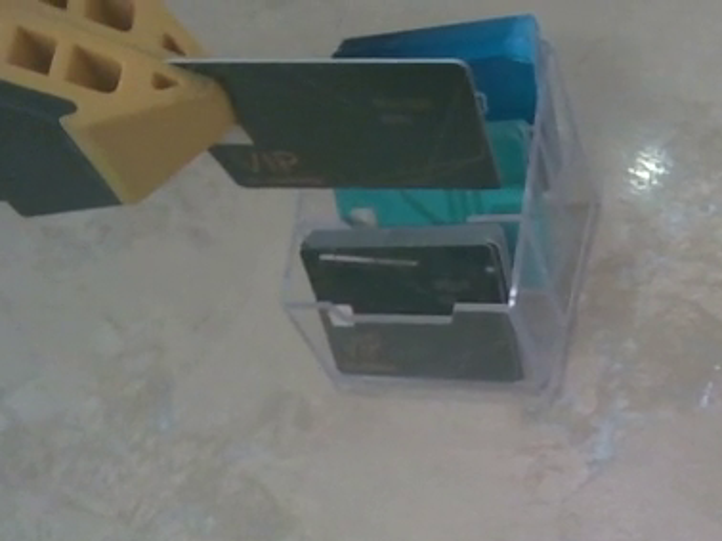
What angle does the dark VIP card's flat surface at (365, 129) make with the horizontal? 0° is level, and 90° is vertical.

87°.

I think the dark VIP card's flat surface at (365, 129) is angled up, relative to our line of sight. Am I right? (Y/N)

N

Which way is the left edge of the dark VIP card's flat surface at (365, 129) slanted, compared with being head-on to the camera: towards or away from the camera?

Away.

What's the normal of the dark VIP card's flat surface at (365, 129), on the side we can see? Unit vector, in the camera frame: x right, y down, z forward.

x=-0.19, y=0.82, z=-0.55

